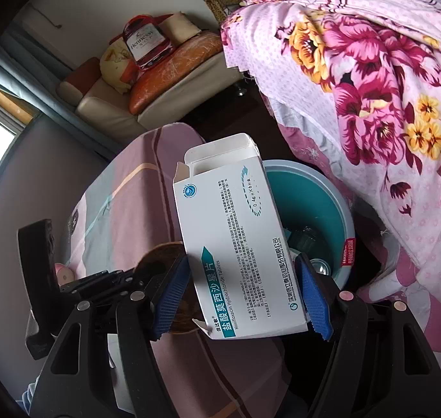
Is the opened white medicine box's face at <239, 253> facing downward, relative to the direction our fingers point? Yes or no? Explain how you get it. Normal (right, down, forward): (-0.25, -0.22, -0.94)
Fingers: (0.11, -0.26, 0.96)
Result: No.
